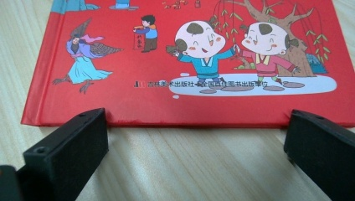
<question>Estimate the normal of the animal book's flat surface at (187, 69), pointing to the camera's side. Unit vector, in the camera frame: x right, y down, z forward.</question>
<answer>(-0.01, -0.38, -0.93)</answer>
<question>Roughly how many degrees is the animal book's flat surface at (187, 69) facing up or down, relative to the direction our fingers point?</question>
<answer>40° up</answer>
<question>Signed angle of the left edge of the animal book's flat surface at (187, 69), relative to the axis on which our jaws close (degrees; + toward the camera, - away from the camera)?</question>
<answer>-1</answer>
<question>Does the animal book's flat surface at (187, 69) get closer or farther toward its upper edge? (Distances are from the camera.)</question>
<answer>farther</answer>
